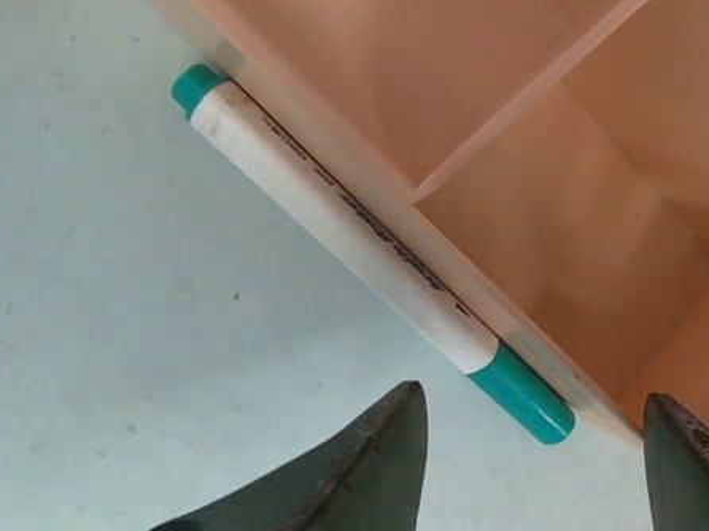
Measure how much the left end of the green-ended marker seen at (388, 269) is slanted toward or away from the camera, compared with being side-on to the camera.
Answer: 5° toward the camera
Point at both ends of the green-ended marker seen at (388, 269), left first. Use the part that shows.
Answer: (180, 76) and (567, 435)
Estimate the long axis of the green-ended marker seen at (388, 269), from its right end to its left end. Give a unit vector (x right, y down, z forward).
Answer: (-0.73, -0.68, -0.04)
